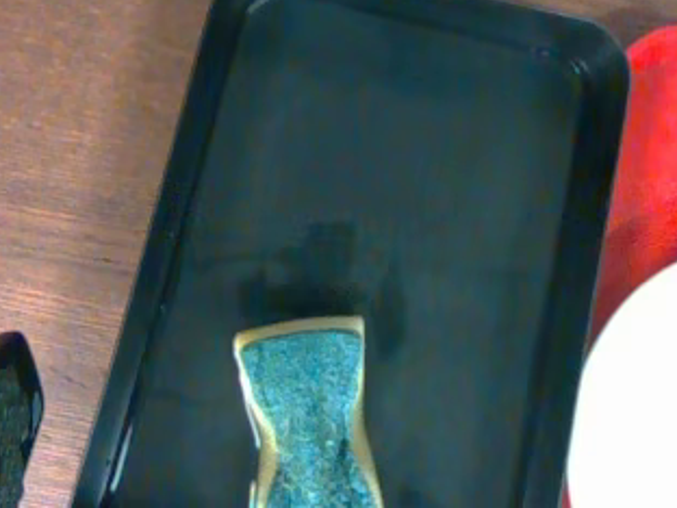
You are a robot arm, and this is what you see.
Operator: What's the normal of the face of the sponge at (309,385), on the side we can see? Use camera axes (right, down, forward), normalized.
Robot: x=0.05, y=0.08, z=-1.00
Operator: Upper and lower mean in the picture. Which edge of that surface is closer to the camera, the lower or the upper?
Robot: The upper edge.
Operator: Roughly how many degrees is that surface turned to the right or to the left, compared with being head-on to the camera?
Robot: 1° to the right.
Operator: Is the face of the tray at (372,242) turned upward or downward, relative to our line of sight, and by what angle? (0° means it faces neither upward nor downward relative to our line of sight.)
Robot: 0°.
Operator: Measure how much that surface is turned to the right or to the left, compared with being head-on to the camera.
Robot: 4° to the right.
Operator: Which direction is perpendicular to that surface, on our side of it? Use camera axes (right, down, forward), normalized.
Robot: x=0.02, y=0.01, z=-1.00
